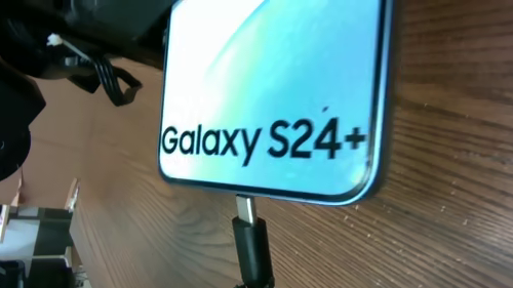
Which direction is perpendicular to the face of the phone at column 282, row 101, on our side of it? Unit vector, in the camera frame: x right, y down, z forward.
[-0.64, -0.13, -0.76]
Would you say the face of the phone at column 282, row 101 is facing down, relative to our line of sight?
No.
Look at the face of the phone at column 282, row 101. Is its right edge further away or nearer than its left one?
Nearer.
